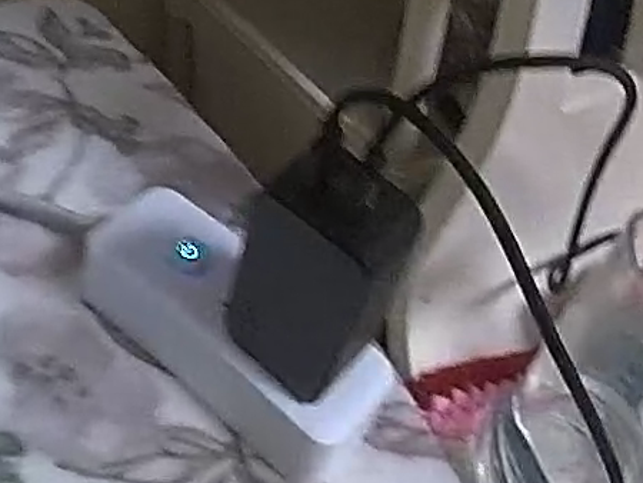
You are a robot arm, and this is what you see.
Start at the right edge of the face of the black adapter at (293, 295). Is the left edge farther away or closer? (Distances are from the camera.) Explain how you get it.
Normal (right, down, forward): (-0.53, 0.48, -0.70)
Result: farther away

